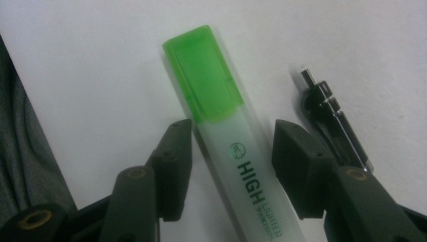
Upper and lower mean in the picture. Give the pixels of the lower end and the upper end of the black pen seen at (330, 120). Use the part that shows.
(361, 175) and (302, 71)
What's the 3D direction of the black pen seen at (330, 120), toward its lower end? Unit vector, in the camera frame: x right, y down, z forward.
[0.48, 0.88, -0.04]
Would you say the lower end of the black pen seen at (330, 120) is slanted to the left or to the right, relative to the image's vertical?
Right
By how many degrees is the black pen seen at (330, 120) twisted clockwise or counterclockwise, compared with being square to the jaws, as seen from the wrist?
30° CCW
